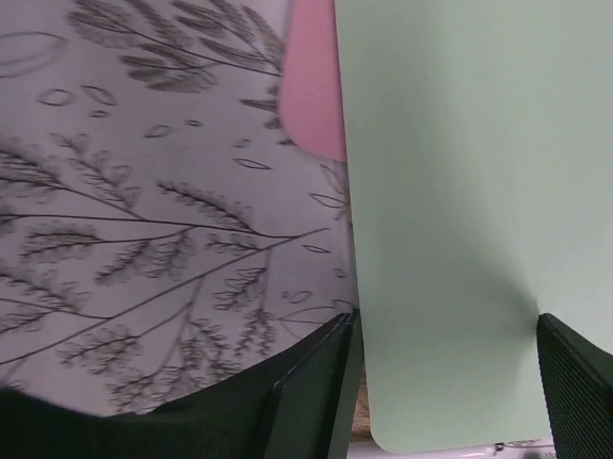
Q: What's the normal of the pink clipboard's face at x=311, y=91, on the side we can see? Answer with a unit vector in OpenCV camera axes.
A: [0.09, 0.19, -0.98]
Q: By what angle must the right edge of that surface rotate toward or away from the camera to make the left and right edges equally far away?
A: turn it toward the camera by 6°
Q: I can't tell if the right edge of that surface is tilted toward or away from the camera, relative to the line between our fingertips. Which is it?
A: away
